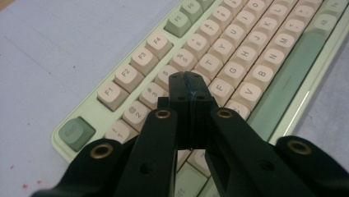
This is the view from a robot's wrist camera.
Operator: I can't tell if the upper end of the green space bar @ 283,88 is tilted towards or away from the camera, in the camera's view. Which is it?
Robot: away
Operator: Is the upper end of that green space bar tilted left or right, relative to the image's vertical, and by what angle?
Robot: right by 31°
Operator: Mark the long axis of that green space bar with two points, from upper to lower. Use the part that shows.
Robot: 315,32 and 255,135
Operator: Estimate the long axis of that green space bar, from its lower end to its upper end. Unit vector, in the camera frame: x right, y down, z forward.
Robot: [0.60, -0.76, 0.26]
